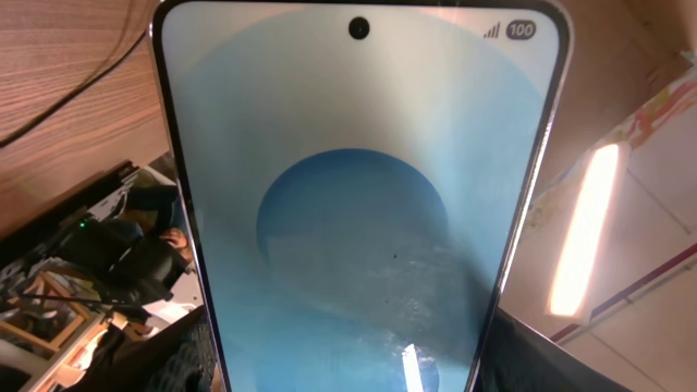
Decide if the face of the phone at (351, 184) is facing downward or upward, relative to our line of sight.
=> Down
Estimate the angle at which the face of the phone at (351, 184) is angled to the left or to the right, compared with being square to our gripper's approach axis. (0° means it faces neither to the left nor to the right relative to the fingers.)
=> 1° left
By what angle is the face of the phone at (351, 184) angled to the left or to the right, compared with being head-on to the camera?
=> 1° left
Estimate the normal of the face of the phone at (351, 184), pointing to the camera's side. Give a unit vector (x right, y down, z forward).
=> (-0.03, 0.40, -0.91)
